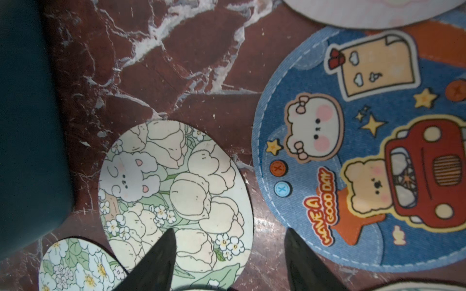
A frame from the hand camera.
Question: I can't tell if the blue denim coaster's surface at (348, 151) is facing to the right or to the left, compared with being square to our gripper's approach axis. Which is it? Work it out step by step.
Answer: Normal (right, down, forward): [-0.21, 0.12, -0.97]
Fingers: [-0.02, -0.46, 0.89]
Result: To the left

